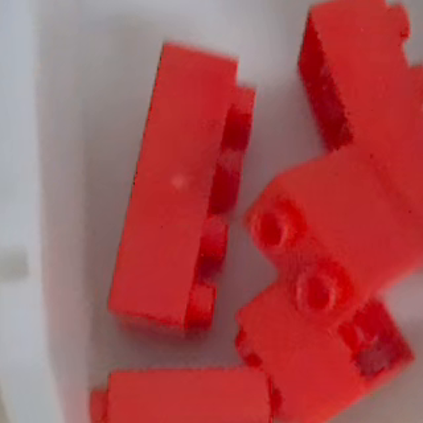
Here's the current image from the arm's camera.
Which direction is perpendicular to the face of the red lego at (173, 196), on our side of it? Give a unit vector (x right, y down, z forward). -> (-0.05, -0.30, -0.95)
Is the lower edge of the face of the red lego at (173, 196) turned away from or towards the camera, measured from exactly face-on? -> Towards
